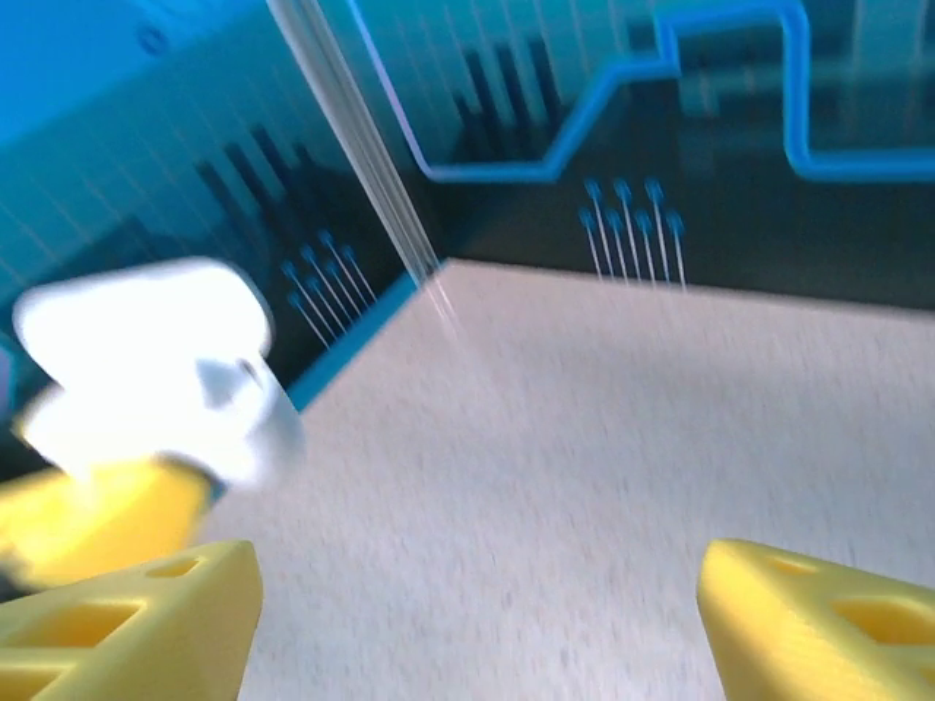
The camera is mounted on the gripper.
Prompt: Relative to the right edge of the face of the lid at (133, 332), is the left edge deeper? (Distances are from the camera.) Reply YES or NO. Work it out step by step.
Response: Normal (right, down, forward): (-0.09, 0.31, -0.95)
Result: YES

